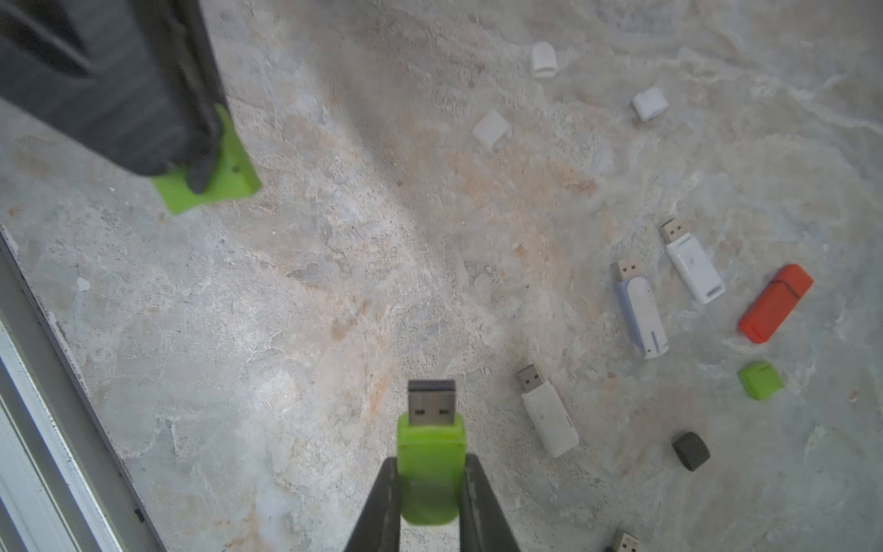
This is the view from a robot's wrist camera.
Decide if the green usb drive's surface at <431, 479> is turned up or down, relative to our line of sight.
down
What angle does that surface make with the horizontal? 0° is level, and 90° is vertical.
22 degrees
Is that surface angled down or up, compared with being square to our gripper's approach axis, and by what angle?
12 degrees up
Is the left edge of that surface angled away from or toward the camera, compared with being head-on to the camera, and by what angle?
2 degrees toward the camera
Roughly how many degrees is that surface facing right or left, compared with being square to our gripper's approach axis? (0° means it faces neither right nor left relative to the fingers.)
1 degree right
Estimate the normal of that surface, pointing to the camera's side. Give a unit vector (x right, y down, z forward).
x=0.05, y=0.21, z=-0.98
